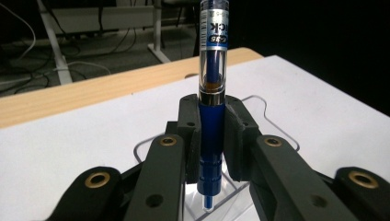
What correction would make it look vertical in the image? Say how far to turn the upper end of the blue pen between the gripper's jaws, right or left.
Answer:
Turn it 1° left.
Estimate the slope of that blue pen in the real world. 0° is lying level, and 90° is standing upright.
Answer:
57°.
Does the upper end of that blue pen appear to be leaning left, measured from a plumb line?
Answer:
Yes.
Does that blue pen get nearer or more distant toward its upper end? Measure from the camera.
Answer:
Nearer.
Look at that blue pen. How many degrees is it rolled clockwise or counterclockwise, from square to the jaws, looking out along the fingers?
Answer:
0°.
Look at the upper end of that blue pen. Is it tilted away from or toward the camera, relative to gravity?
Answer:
Away.
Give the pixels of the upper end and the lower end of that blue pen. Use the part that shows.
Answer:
[213, 0] and [211, 211]
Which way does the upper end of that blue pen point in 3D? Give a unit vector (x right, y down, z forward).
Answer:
[0.00, -0.99, -0.17]
